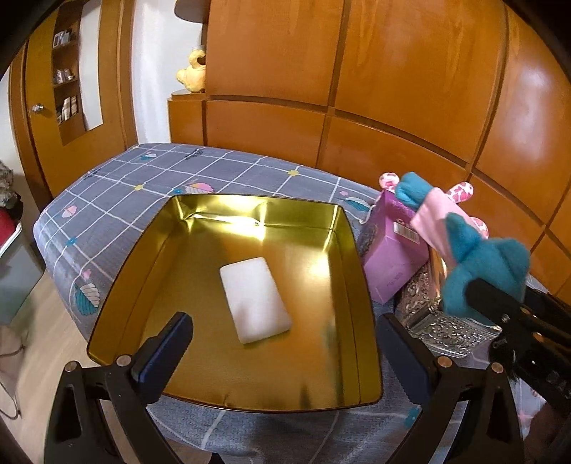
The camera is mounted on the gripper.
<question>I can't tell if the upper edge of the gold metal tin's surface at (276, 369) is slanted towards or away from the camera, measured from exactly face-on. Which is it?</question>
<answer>away</answer>
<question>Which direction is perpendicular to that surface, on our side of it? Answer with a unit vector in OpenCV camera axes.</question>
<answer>[0.09, -0.76, -0.65]</answer>
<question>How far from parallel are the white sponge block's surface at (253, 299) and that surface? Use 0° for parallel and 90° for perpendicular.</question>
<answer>4°</answer>
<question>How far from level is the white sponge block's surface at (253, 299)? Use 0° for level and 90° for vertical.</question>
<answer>3°</answer>
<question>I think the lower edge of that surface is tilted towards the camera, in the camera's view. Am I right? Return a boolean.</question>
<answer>true</answer>
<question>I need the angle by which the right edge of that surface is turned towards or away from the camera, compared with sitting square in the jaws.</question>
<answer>4° away</answer>
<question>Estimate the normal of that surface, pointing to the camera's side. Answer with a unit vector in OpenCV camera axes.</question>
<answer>[0.09, -0.71, -0.70]</answer>
